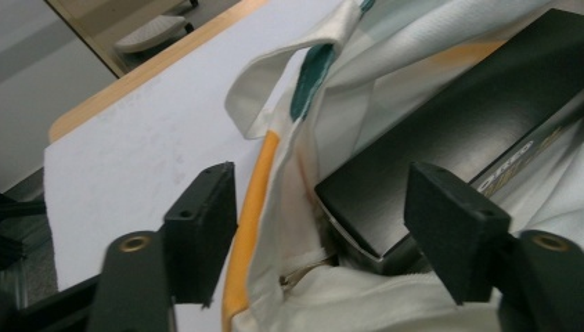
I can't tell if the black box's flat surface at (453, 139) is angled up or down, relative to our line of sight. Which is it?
Up

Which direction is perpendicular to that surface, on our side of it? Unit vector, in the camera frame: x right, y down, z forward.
[-0.25, -0.55, -0.80]

